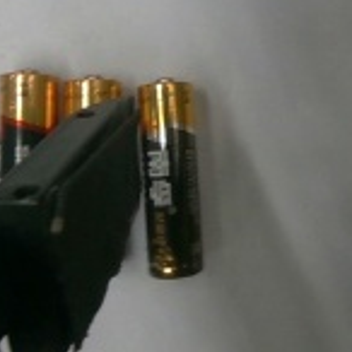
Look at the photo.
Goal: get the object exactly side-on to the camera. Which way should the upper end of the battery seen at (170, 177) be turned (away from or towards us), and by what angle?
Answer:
turn it 4 degrees away from us
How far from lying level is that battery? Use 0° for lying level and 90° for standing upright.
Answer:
1 degree
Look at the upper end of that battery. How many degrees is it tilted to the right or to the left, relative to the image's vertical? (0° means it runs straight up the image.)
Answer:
3 degrees left
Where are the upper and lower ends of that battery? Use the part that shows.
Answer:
(164, 80) and (176, 278)
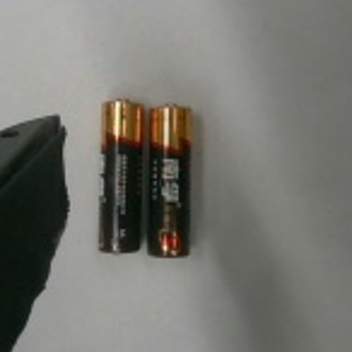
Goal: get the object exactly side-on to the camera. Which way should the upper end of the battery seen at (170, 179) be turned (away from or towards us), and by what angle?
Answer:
0 degrees
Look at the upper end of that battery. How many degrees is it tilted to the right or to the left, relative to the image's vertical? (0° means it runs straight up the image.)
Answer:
2 degrees right
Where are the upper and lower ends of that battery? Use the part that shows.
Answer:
(173, 104) and (167, 256)
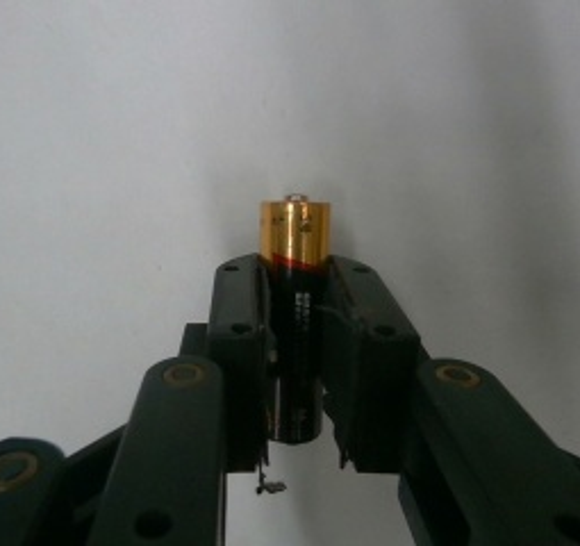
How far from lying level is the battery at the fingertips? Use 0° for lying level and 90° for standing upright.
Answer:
4 degrees
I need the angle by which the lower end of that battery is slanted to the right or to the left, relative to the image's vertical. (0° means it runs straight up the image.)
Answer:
1 degree left
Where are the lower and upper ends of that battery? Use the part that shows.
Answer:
(294, 442) and (297, 194)
